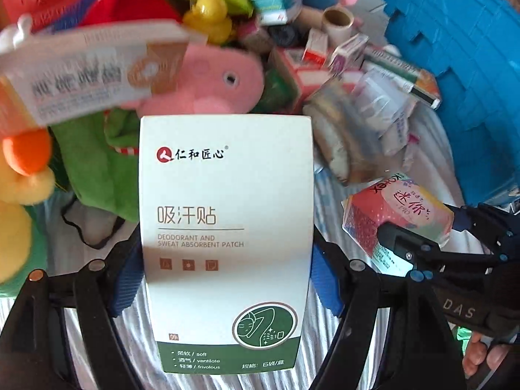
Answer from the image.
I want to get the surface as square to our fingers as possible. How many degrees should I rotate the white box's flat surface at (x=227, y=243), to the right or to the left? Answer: Turn it 1 degree to the left.
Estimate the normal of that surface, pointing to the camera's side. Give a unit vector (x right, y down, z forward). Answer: [0.18, 0.03, -0.98]
